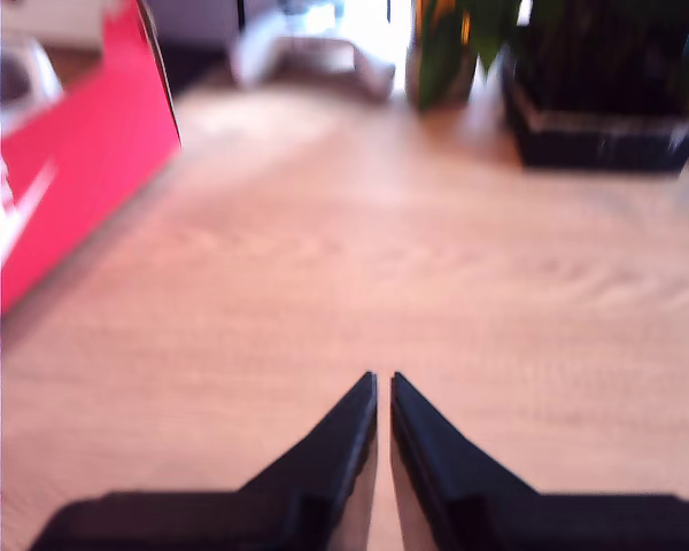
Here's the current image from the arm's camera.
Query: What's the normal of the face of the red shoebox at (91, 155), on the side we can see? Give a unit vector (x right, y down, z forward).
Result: (0.95, 0.20, -0.23)
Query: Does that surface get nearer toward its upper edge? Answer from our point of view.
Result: Yes.
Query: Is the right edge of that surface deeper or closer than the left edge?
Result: Deeper.
